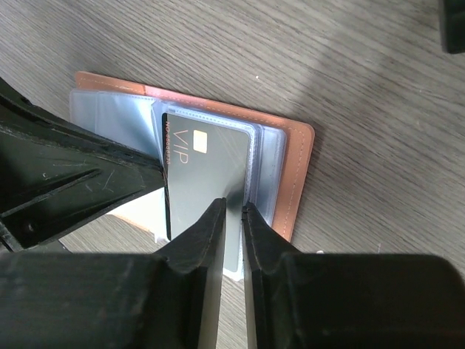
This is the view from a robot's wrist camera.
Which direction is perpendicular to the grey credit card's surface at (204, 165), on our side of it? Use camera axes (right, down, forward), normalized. x=-0.50, y=0.34, z=-0.80
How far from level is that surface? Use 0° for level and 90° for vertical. 1°
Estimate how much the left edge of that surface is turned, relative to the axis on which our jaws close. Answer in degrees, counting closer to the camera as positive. -29
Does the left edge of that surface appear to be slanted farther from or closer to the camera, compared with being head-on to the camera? farther from the camera
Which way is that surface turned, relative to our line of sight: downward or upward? downward
